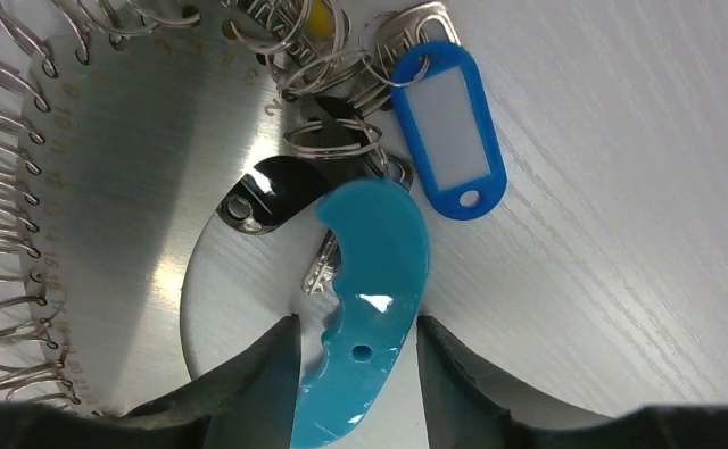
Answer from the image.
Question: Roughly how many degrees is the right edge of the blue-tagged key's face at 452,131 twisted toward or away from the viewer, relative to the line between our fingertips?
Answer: 1 deg away from the viewer

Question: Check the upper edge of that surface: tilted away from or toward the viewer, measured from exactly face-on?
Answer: toward the viewer

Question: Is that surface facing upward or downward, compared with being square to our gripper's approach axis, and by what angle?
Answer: 22 deg upward

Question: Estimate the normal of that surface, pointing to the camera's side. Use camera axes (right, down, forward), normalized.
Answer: (0.02, 0.39, -0.92)

